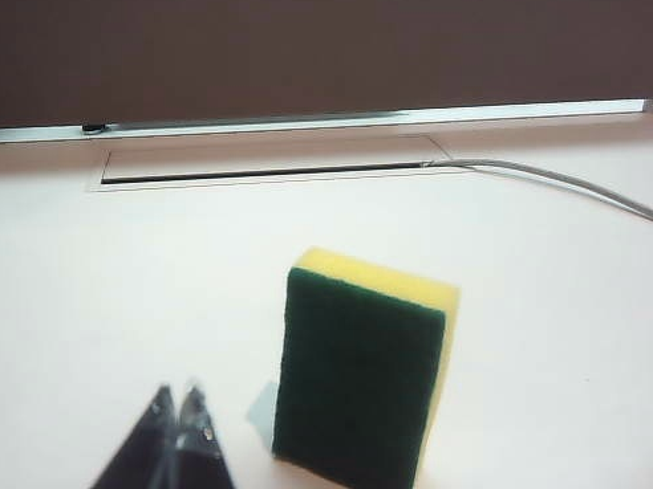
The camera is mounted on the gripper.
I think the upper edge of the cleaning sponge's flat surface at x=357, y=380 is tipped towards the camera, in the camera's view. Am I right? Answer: yes
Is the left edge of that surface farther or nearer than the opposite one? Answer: farther
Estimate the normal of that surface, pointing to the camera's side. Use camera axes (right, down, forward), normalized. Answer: [-0.34, 0.35, -0.87]
